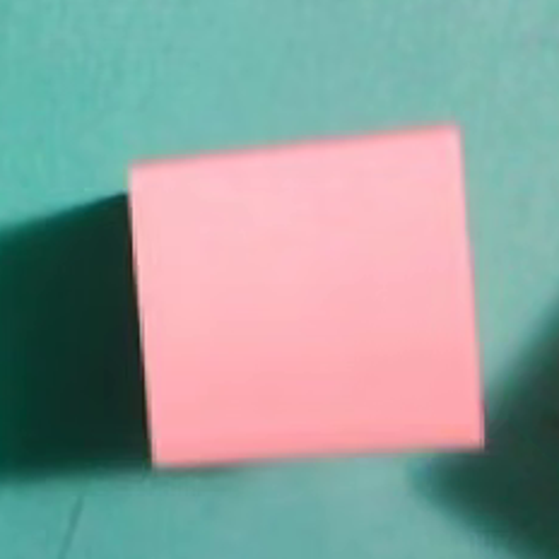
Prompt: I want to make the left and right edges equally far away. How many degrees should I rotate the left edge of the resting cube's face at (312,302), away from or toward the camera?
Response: Turn it away from the camera by 8°

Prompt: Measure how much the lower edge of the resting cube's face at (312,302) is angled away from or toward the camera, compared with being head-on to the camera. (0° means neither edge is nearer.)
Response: 0°

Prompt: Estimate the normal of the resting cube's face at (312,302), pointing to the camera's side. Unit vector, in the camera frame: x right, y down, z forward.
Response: x=0.12, y=-0.02, z=-0.99

